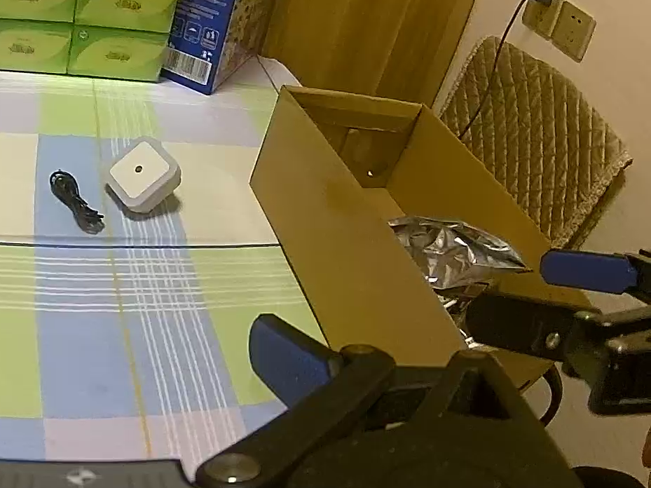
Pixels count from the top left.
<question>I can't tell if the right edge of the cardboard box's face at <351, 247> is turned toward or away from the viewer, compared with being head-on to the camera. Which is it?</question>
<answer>toward</answer>
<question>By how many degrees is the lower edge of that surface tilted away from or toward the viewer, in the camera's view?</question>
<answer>5 degrees away</answer>
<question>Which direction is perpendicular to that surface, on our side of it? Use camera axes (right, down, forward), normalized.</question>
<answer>(-0.83, 0.05, -0.56)</answer>
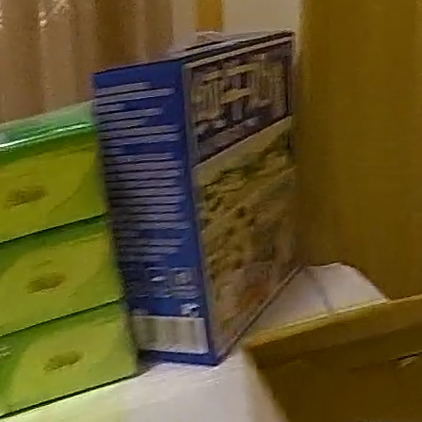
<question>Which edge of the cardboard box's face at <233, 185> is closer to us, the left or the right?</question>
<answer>left</answer>
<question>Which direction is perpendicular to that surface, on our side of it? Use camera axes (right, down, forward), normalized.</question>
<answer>(0.88, 0.03, -0.48)</answer>
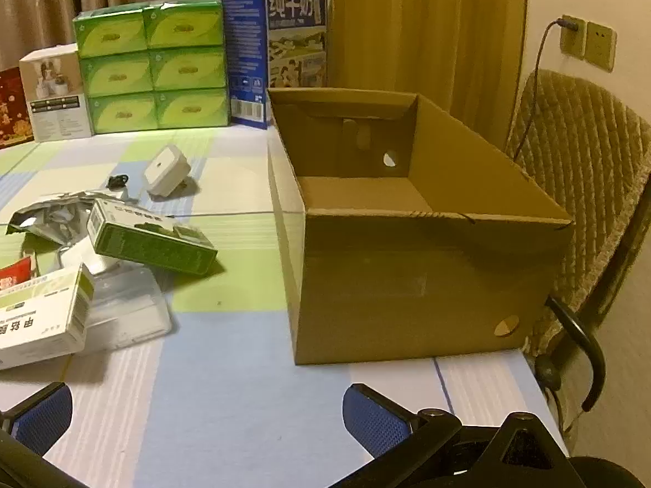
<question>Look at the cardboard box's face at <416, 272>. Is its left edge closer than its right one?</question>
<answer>yes</answer>
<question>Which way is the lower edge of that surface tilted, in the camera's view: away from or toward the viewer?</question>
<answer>away</answer>
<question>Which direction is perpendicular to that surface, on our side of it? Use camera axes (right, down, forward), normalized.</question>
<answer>(0.17, 0.55, -0.82)</answer>
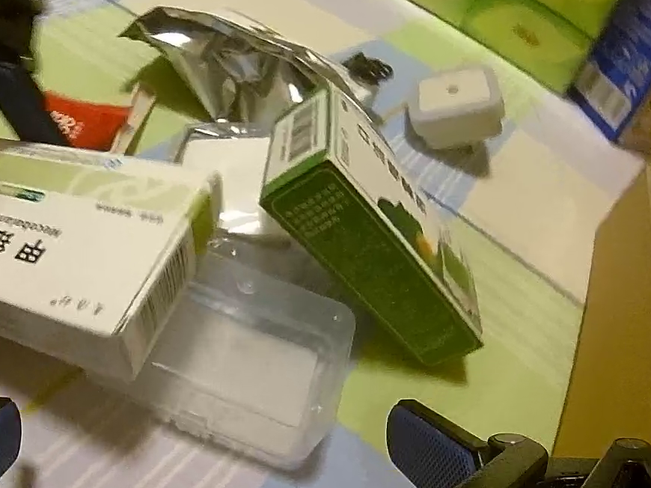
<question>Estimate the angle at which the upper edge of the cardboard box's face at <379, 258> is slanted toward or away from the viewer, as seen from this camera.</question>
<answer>41 degrees toward</answer>
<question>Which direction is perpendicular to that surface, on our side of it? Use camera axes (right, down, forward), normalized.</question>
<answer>(0.01, 0.64, -0.77)</answer>
